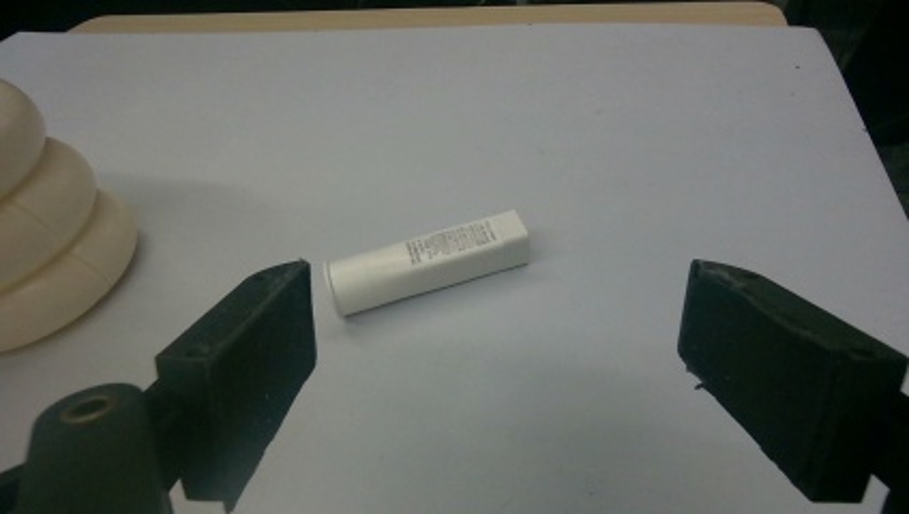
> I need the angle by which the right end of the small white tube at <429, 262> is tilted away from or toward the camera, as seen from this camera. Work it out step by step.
Ends: right <527, 235>; left <330, 290>
Axis, left to right (right, down, forward): x=0.95, y=-0.27, z=0.13
Result: away by 5°
